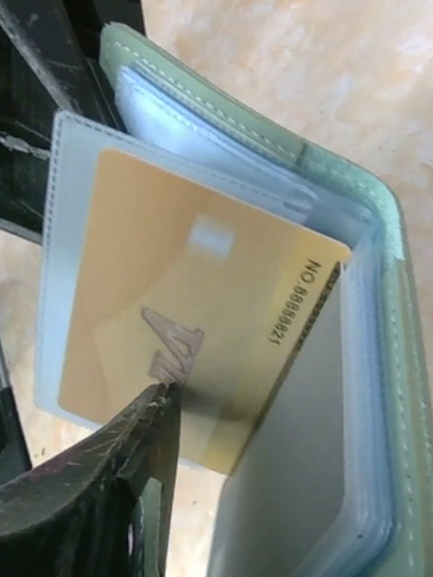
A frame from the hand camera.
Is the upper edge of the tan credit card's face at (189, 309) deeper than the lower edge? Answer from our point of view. no
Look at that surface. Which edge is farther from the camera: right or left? left
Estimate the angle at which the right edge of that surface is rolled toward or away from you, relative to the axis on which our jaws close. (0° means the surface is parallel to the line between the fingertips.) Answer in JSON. {"direction": "toward", "degrees": 16}
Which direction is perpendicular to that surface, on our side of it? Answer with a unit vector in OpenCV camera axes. [-0.32, 0.47, -0.82]
